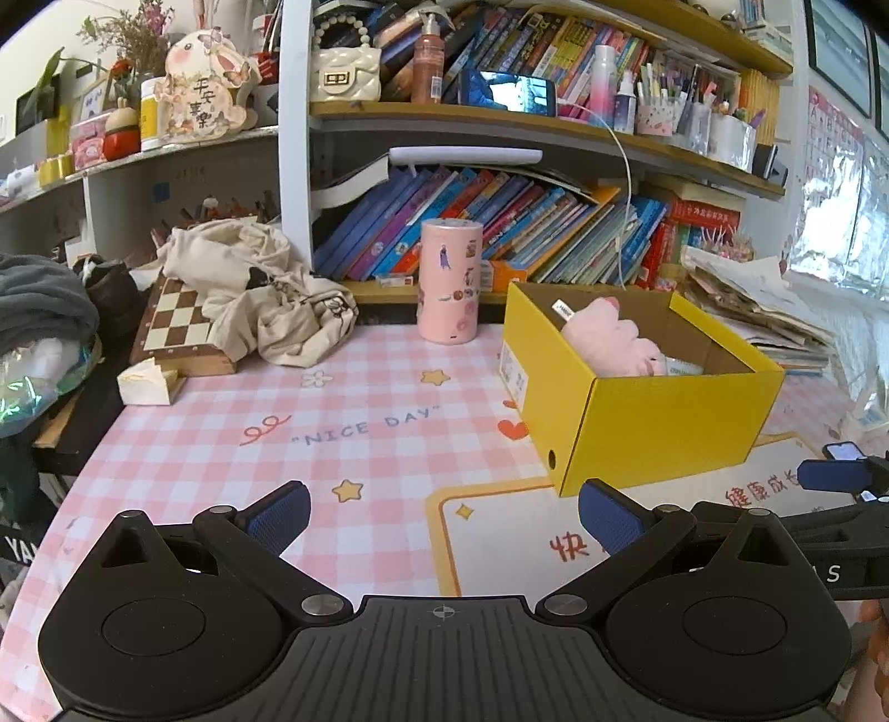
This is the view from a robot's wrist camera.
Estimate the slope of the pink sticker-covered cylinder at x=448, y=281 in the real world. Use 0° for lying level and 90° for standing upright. 88°
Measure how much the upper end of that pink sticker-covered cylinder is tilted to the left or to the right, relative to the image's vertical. 3° right
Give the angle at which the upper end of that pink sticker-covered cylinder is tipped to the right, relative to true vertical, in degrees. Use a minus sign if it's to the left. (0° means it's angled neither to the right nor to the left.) 0
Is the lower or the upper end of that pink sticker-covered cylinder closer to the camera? upper
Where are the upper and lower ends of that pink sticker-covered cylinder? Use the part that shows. x=451, y=219 and x=445, y=344
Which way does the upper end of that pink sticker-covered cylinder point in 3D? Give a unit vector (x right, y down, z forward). x=0.04, y=-0.89, z=-0.45
